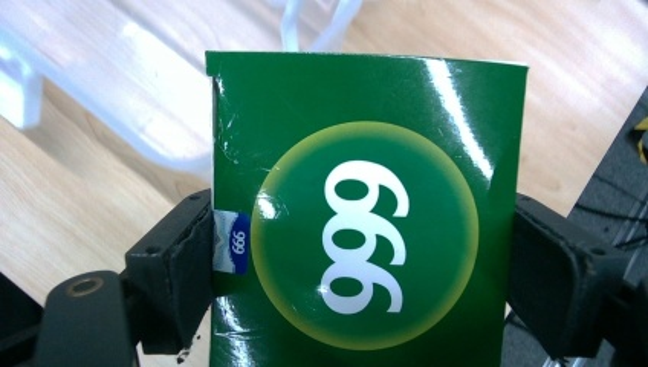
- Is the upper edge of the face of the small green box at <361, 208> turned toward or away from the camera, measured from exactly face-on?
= Toward the camera
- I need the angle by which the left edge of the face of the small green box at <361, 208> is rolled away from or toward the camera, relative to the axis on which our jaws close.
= Away from the camera by 2 degrees
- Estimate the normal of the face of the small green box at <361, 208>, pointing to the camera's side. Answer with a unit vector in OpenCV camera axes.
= (-0.02, 0.10, -1.00)
